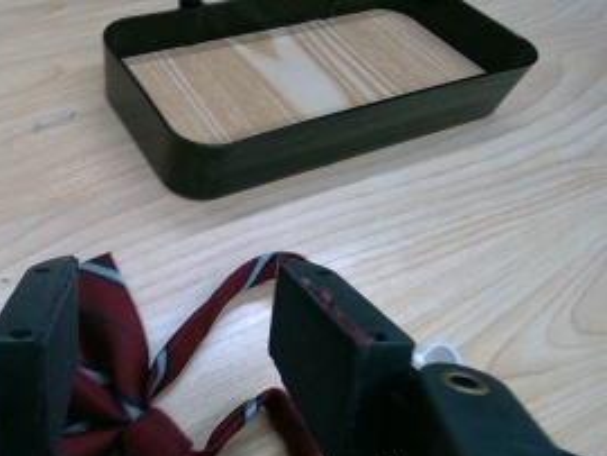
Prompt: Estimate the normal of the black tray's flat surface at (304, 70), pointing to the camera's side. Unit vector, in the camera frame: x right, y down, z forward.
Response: [0.32, -0.63, -0.71]

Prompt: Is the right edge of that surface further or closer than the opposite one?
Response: further

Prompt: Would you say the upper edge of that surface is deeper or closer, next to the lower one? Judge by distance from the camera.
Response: deeper

